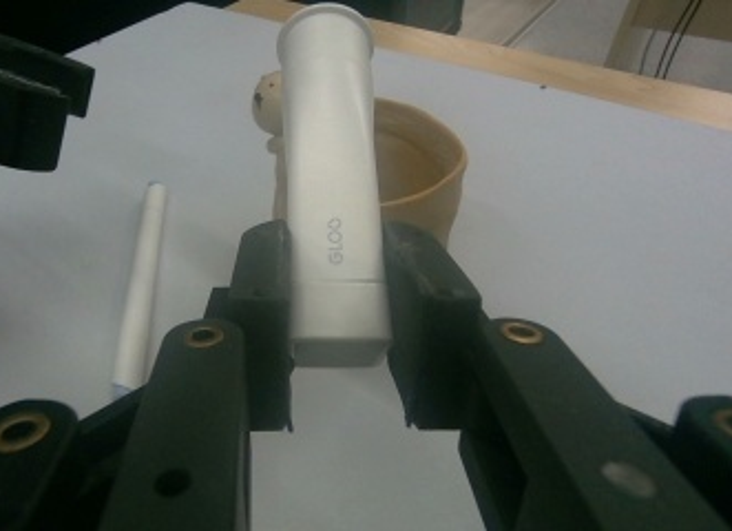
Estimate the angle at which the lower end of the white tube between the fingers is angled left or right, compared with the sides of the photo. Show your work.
Ends: lower 340,367; upper 323,3
Result: right by 3°
